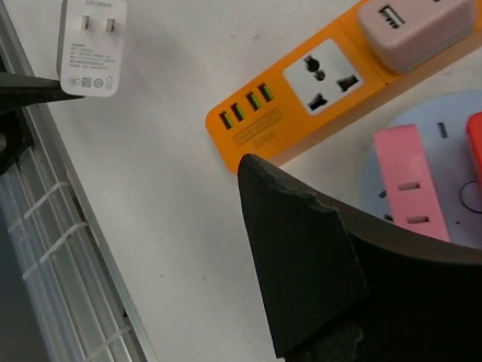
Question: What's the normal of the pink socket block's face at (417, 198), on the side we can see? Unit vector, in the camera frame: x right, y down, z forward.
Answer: [-0.40, -0.05, -0.92]

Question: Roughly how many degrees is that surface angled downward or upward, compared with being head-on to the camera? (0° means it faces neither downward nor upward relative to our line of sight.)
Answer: up by 1 degree

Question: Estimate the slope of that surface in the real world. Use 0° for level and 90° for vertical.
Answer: 3 degrees

